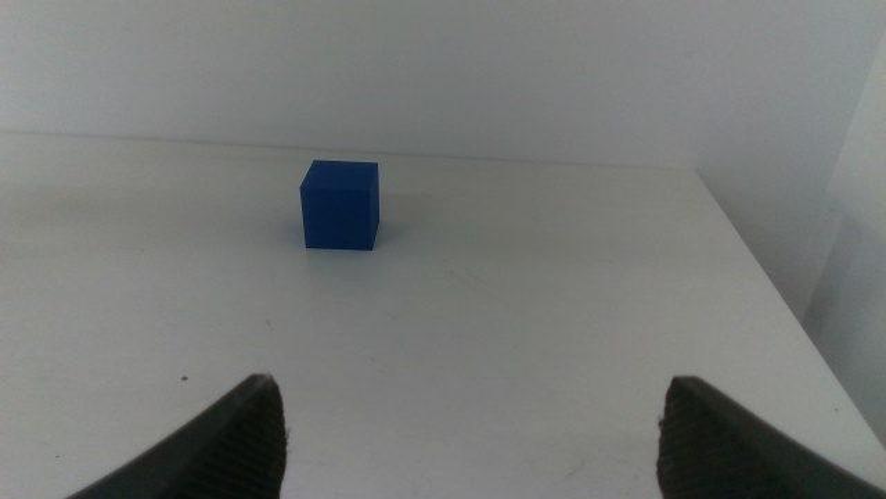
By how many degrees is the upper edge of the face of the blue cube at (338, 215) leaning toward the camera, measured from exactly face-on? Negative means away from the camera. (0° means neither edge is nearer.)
31

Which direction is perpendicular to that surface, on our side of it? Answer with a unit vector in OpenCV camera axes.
x=0.02, y=0.56, z=-0.83

